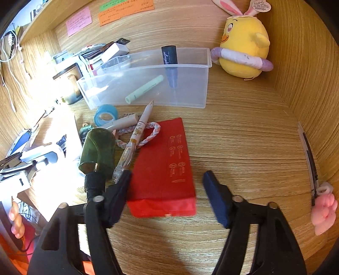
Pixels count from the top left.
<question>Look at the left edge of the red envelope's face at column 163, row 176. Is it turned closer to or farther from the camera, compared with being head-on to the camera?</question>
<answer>farther from the camera</answer>
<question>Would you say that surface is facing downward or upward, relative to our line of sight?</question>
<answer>upward</answer>
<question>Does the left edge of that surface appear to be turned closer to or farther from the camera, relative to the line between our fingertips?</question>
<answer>farther from the camera</answer>
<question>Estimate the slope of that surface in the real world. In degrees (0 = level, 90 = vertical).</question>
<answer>17 degrees</answer>
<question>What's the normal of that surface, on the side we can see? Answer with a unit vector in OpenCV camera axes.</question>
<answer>[-0.18, -0.85, -0.50]</answer>
